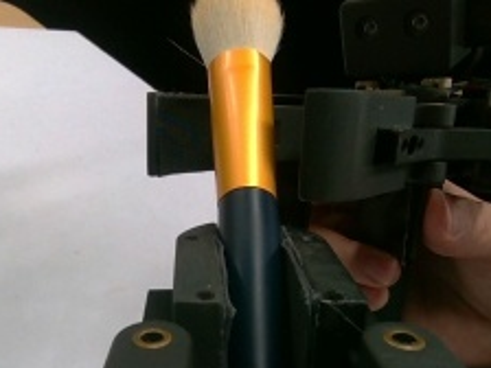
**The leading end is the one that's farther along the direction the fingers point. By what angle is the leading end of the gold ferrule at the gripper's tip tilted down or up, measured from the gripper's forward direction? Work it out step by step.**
Ends: upper 237,49; lower 250,198
Axis, lower to upper (right, down, forward): x=-0.08, y=-0.90, z=0.42
Fingers: x=-0.09, y=-0.14, z=0.99
Result: 56° up

